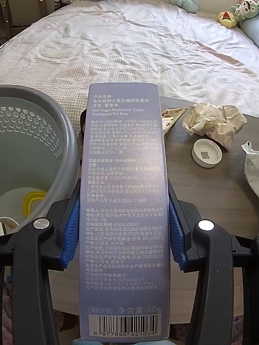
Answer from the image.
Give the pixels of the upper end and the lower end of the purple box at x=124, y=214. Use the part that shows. x=128, y=82 and x=119, y=342
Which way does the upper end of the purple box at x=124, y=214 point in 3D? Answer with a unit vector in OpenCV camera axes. [0.02, -0.96, 0.28]
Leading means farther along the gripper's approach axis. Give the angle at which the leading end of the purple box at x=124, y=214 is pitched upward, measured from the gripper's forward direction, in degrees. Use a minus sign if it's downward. 49
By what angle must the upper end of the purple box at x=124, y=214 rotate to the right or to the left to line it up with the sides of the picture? Turn it left by 2°.
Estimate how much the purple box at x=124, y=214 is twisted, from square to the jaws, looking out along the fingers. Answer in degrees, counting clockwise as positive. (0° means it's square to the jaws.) 3
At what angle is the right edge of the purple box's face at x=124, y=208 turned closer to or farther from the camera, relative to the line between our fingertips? 0°.
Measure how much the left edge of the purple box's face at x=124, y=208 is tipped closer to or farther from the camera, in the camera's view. Closer by 1°.
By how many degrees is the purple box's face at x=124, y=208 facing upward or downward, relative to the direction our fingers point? Up by 41°.
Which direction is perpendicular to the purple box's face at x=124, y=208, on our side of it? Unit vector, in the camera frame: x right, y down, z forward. [0.04, -0.28, -0.96]
